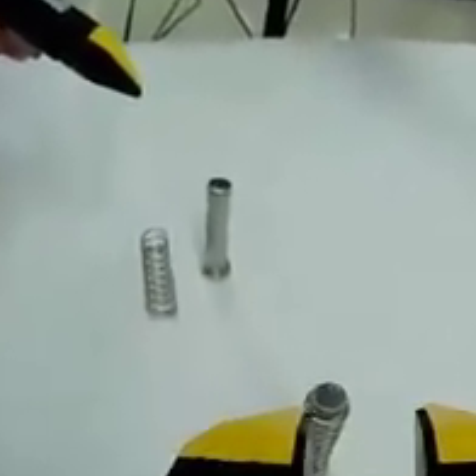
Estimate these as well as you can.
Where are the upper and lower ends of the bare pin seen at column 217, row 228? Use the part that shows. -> column 220, row 178 and column 214, row 278
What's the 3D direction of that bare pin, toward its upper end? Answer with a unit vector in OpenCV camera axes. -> [0.07, -0.74, -0.67]
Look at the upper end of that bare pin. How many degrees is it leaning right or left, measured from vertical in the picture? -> right by 3 degrees
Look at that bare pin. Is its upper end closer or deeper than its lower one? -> closer
